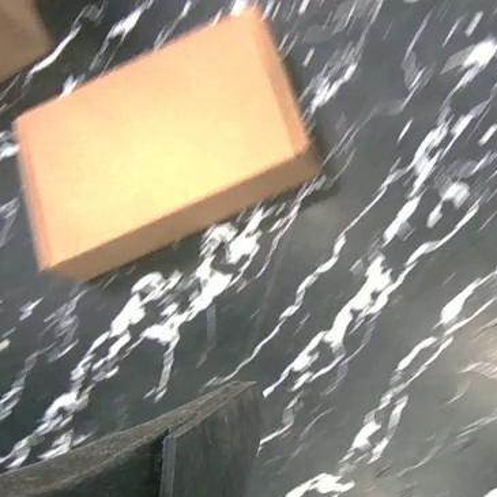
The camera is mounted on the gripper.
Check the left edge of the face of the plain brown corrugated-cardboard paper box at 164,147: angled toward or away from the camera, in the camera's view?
Away.
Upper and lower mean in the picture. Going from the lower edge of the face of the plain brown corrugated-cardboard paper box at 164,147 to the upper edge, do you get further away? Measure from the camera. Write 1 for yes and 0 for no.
1
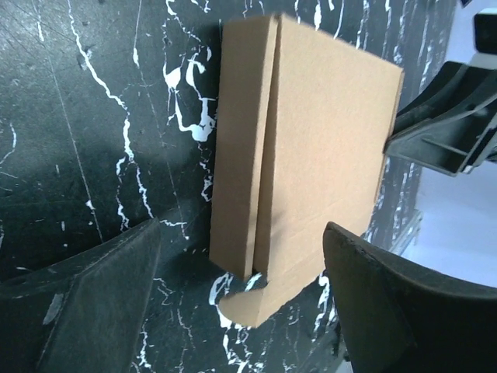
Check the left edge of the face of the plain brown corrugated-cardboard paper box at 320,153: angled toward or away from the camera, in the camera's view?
Toward.
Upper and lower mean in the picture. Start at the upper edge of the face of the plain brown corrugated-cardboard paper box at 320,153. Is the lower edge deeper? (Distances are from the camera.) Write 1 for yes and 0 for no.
1
